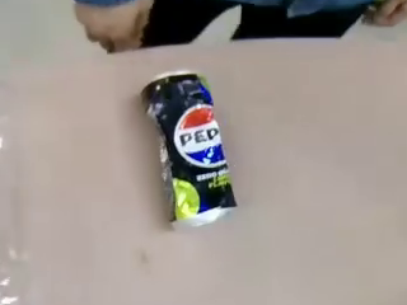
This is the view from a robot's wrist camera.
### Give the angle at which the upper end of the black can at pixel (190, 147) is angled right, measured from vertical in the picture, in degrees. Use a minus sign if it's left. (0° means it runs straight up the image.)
-12

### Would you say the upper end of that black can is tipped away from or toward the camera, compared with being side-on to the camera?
Away from the camera.

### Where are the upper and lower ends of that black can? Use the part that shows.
(173, 71) and (207, 222)

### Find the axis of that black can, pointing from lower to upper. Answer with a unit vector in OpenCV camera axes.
(-0.22, -0.95, 0.21)

